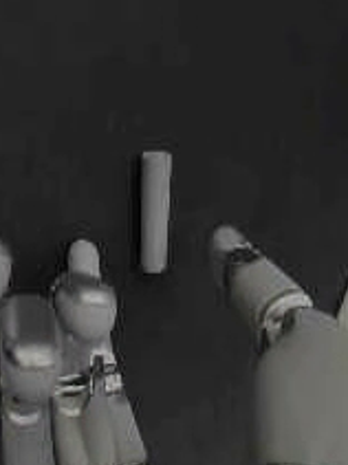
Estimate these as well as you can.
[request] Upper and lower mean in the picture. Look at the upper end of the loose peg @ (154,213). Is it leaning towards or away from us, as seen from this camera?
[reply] towards
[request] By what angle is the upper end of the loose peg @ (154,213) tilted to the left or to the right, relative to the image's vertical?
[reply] 1 degree right
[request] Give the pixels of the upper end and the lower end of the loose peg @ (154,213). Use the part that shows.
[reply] (156,150) and (153,274)
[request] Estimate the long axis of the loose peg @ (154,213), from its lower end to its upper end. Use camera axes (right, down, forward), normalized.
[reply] x=0.06, y=-0.93, z=-0.37
